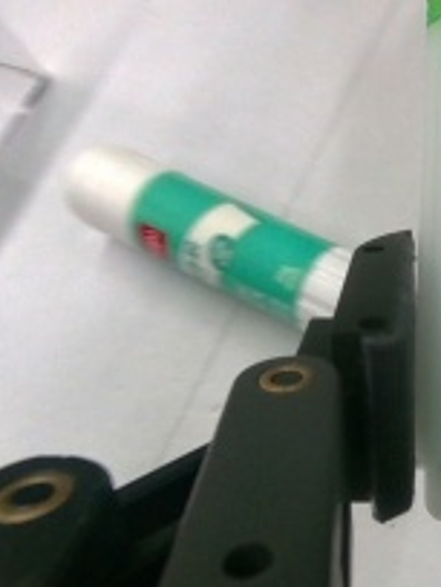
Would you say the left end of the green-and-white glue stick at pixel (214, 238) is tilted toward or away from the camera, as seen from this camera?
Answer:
Away.
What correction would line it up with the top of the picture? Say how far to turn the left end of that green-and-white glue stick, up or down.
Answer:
Turn it down by 26 degrees.
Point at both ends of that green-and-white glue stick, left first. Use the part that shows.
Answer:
(70, 167) and (337, 299)
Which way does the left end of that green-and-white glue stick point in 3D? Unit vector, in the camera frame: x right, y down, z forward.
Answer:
(-0.72, -0.39, 0.57)
